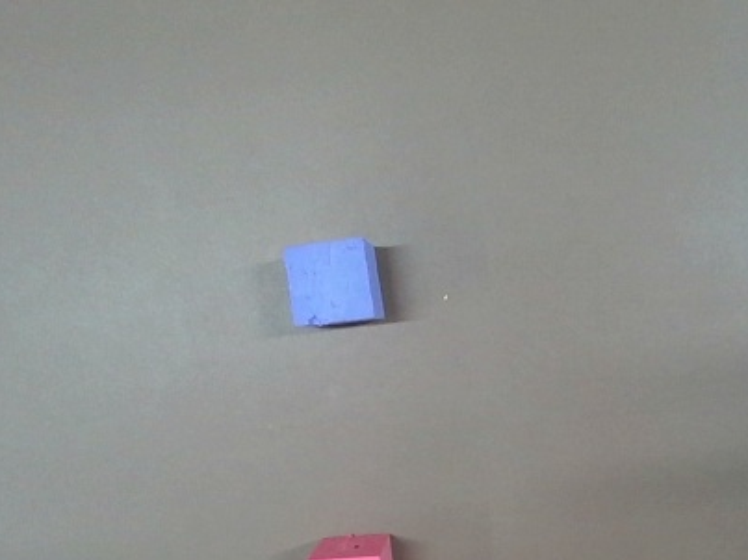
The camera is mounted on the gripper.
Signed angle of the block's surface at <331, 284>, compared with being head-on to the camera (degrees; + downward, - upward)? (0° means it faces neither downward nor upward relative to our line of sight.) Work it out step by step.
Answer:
Normal (right, down, forward): x=-0.14, y=-0.01, z=-0.99
Result: 0
